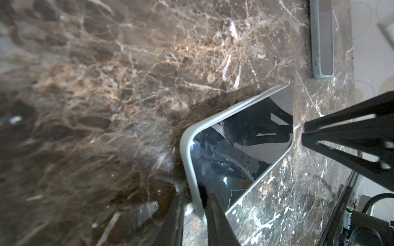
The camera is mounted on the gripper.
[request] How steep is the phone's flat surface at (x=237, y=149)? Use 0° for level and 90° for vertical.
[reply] 2°.
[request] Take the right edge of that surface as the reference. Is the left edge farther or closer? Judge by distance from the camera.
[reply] Closer.
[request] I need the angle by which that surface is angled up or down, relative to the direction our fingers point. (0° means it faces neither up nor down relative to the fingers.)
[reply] 23° up.
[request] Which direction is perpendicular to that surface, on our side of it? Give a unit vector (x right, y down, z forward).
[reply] (0.56, 0.05, -0.83)
